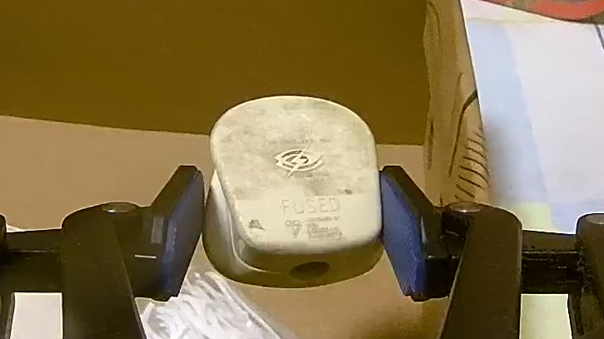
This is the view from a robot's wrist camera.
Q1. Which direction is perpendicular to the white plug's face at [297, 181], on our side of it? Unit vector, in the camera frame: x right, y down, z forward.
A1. [0.11, -0.54, -0.83]

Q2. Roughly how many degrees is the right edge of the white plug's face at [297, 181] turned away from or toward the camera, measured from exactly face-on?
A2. 7° away

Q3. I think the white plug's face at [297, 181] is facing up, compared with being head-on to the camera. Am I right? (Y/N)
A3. Y

